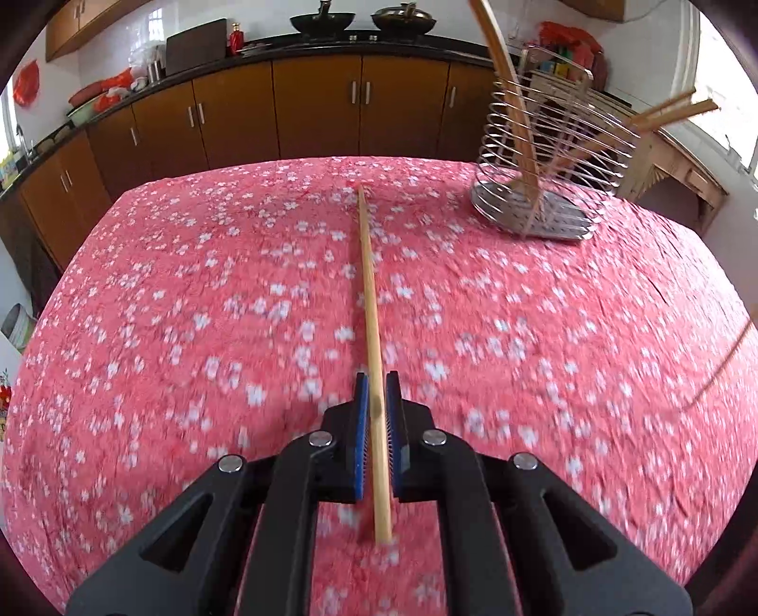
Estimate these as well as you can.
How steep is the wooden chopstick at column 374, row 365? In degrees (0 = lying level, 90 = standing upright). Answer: 2 degrees.
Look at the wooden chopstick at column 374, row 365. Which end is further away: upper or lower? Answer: Upper.
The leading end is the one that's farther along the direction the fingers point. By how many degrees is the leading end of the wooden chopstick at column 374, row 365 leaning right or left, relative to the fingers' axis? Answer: Left by 4 degrees.
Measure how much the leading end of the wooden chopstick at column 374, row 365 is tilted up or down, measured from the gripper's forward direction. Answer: Up by 35 degrees.
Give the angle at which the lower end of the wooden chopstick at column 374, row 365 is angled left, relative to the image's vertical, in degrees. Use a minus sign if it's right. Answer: -4
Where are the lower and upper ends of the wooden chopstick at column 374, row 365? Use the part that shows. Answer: column 387, row 543 and column 362, row 183
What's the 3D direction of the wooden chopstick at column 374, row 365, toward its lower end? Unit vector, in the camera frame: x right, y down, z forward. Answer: [0.07, 0.77, -0.63]
